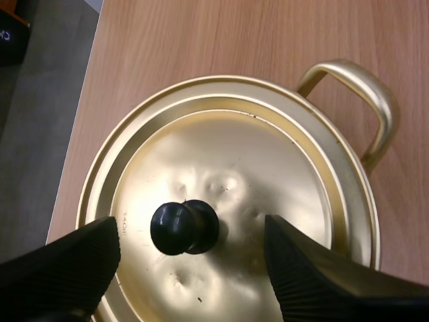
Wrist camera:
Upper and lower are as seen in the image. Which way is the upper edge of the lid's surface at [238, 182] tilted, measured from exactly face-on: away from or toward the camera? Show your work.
Normal (right, down, forward): x=-0.36, y=-0.22, z=-0.91
Result: away
